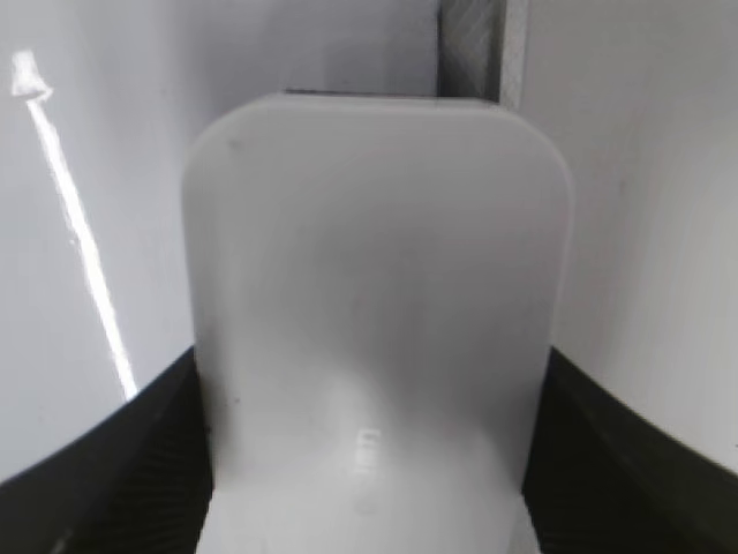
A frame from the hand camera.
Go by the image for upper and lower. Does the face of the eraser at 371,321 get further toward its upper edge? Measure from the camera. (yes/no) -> No.
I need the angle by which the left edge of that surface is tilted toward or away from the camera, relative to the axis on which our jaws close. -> Away by 1°.
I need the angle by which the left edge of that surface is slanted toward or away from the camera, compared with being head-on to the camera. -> Toward by 1°.
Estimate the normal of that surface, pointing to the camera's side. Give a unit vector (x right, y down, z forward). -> x=0.01, y=0.37, z=-0.93
